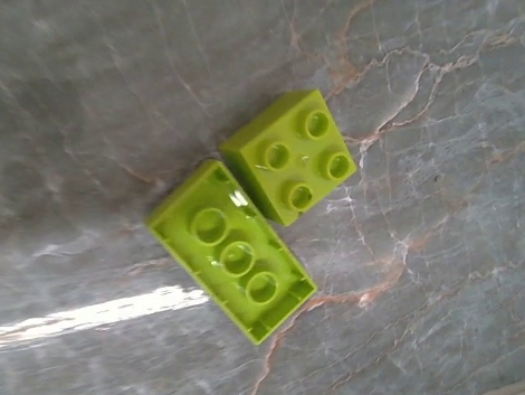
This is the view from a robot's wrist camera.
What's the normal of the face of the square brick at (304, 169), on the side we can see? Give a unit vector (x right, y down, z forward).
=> (0.44, 0.14, -0.89)
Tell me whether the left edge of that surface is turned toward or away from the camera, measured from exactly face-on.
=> Toward.
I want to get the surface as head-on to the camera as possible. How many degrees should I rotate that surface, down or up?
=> Turn it up by 6 degrees.
